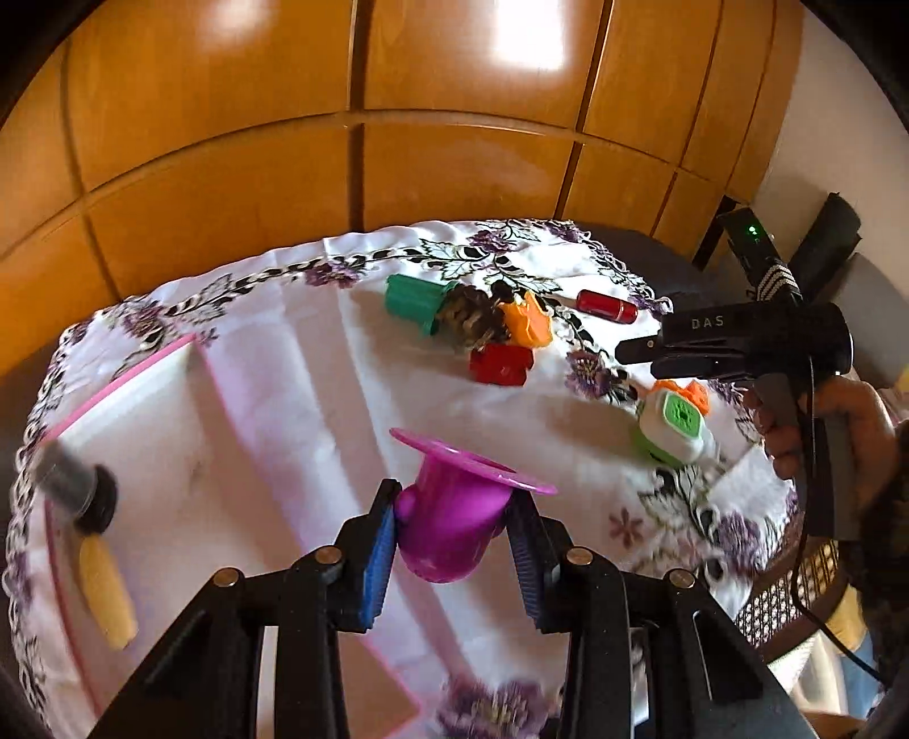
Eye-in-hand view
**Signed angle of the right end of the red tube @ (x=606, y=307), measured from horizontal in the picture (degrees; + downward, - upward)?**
17

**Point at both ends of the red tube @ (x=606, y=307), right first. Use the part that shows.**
(x=636, y=317) and (x=576, y=298)

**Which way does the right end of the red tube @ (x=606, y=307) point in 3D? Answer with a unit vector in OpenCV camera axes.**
[0.96, 0.23, -0.13]

